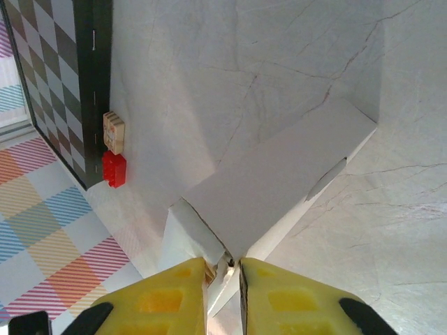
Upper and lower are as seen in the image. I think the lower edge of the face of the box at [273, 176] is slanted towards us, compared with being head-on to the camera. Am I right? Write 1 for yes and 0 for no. 1
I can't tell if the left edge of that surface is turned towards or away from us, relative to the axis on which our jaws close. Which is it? towards us
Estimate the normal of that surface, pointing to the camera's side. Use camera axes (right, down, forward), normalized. [0.24, -0.64, -0.73]
